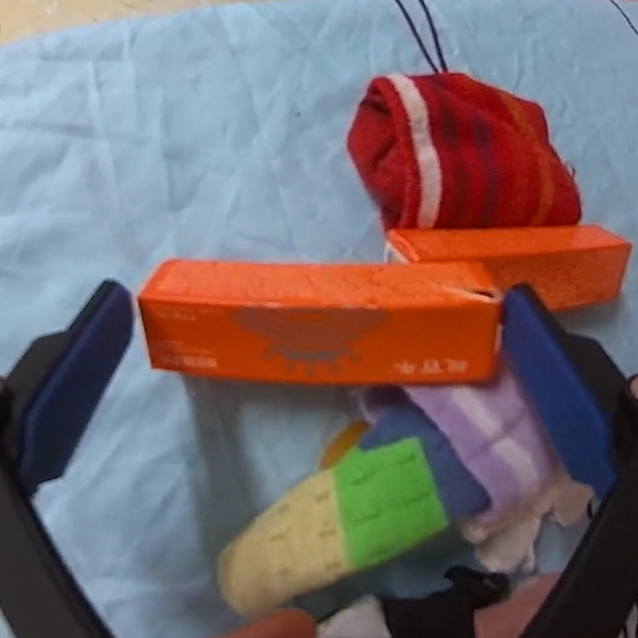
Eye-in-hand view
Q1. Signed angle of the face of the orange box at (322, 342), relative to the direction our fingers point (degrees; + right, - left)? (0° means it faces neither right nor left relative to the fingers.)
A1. -6

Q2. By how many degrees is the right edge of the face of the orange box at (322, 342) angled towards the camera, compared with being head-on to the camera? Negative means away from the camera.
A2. 5

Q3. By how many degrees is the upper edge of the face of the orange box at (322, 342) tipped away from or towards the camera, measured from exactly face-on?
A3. 30 degrees towards

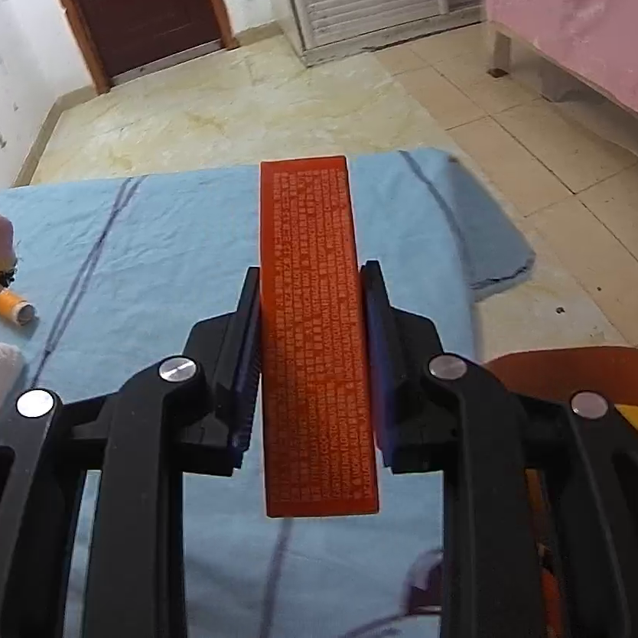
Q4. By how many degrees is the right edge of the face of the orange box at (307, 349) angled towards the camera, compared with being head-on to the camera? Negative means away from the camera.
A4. 7

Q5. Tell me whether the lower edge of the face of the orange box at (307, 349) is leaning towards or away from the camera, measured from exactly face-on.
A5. towards

